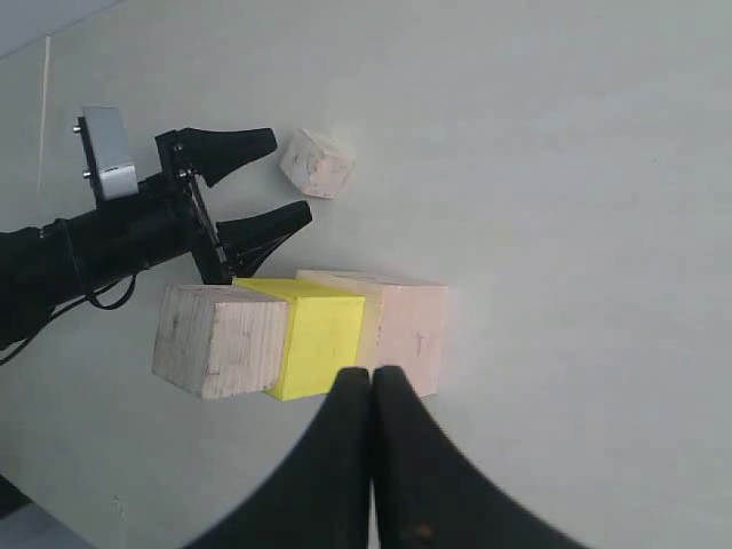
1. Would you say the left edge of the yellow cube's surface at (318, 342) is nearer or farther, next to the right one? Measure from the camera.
nearer
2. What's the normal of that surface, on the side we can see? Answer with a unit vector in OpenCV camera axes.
x=0.77, y=0.05, z=-0.64
